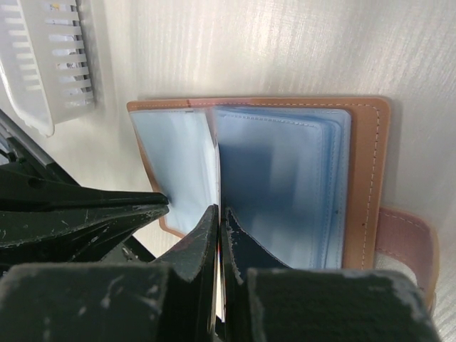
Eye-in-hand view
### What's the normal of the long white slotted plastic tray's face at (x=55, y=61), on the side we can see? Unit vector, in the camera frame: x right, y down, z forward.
[0.89, 0.25, -0.38]

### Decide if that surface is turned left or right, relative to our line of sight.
right

